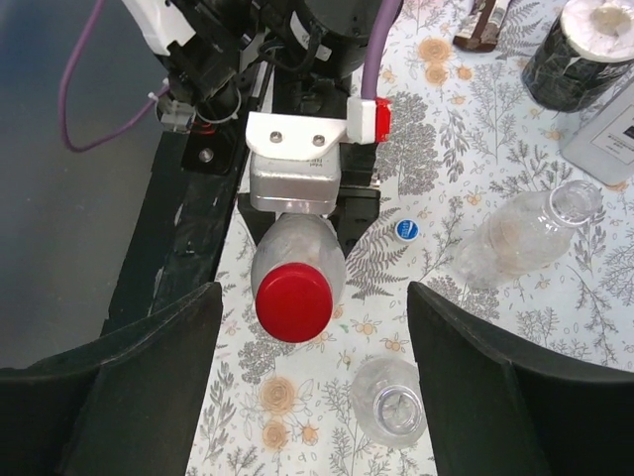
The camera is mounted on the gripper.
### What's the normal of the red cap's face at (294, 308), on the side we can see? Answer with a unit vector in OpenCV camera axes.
[0.04, 0.17, -0.99]

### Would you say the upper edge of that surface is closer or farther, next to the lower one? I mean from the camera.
Closer

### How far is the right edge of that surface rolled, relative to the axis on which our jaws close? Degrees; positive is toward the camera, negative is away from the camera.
-2

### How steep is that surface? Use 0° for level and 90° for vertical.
27 deg

